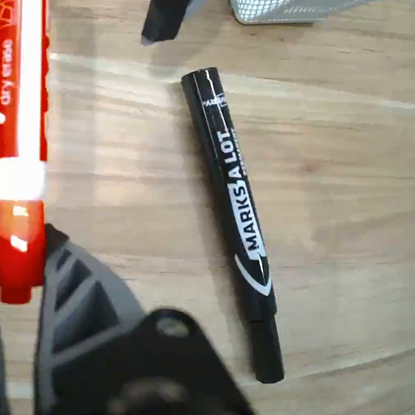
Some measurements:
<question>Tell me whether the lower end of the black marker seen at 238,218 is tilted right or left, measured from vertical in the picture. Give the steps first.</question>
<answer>Ends: lower 270,383; upper 198,69
Result: Right.</answer>
